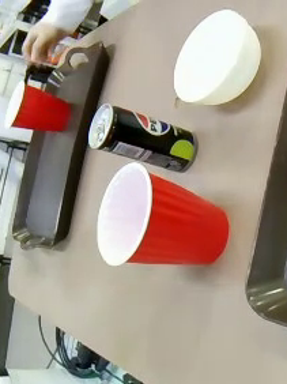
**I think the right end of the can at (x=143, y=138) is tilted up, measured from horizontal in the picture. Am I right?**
no

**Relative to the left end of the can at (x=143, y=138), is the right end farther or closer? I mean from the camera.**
farther

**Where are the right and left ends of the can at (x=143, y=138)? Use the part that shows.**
(x=194, y=156) and (x=92, y=122)

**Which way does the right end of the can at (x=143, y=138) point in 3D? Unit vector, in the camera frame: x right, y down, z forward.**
(0.84, 0.24, 0.49)

